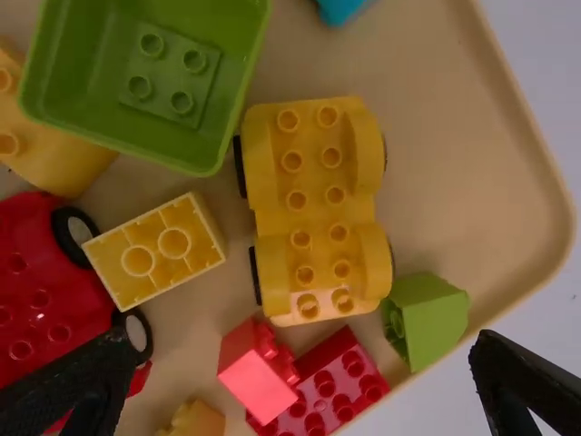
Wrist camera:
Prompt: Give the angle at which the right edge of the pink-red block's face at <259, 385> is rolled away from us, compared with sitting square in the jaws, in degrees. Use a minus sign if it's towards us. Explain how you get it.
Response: Normal (right, down, forward): [0.14, 0.11, -0.98]
Line between the fingertips: [1.00, -0.01, -0.03]
Result: 9

